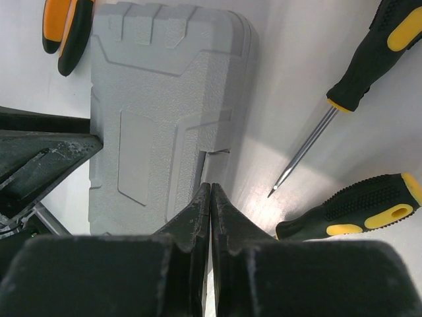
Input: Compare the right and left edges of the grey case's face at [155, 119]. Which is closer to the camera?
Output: The right edge
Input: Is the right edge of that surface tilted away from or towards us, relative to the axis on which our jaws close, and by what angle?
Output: Towards us by 32 degrees
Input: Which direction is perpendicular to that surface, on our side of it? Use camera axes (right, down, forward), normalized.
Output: [-0.53, 0.19, -0.83]
